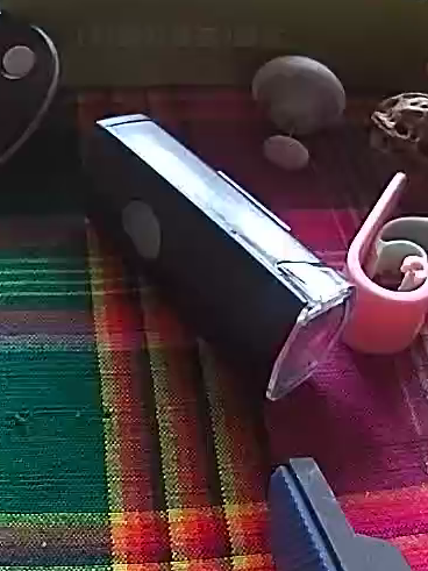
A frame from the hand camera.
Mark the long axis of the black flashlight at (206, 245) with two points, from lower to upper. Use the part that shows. (320, 367) and (90, 126)
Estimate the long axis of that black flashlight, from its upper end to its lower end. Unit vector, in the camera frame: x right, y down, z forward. [0.60, 0.65, -0.46]
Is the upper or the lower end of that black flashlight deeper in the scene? the upper end
